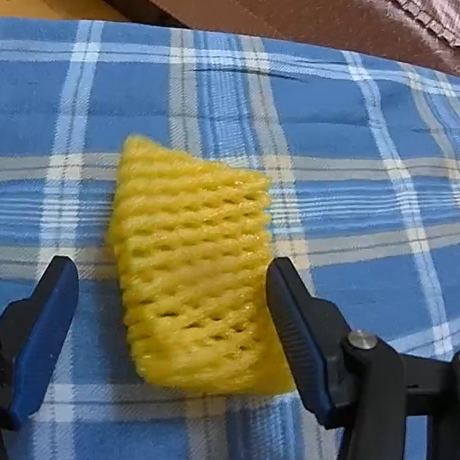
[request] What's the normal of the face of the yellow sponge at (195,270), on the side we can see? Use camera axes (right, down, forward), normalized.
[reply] x=0.38, y=-0.40, z=-0.83
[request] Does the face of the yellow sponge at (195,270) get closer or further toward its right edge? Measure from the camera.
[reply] further
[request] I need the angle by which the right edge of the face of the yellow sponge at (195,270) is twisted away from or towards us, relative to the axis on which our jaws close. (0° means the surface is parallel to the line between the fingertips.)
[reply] away from us by 15 degrees
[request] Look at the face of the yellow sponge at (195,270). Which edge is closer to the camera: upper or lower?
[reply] the lower edge
